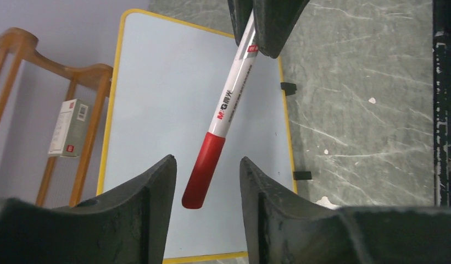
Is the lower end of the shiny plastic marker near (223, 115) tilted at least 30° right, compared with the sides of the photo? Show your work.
Ends: lower (190, 209); upper (259, 14)
Result: No

